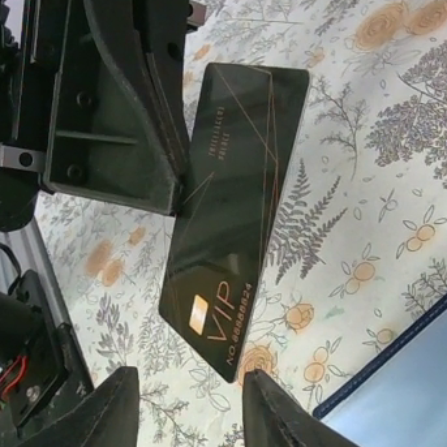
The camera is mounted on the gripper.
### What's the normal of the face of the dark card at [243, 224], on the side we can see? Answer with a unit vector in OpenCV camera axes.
x=-0.81, y=-0.10, z=-0.57

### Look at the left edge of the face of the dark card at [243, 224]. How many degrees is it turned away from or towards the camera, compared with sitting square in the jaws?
Away by 57°

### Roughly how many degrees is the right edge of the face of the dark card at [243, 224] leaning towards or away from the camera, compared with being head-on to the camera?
Towards by 53°

